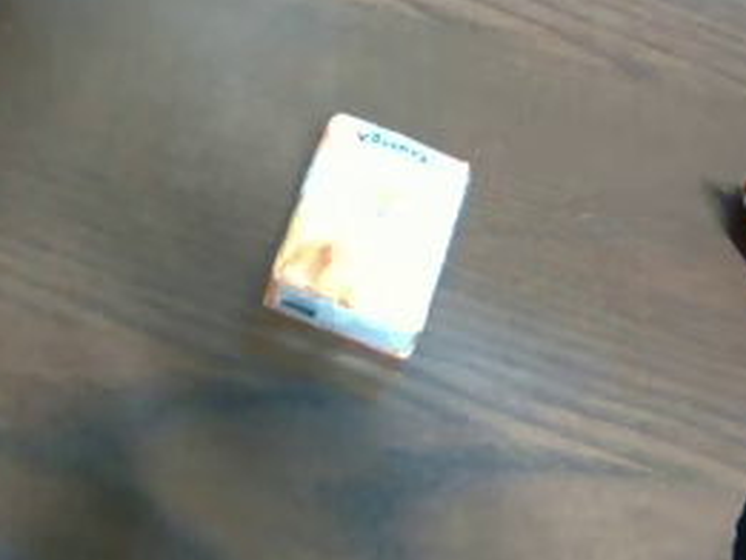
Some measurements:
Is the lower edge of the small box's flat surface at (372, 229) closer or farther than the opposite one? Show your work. Normal (right, down, forward): x=0.21, y=-0.38, z=-0.90
Result: closer
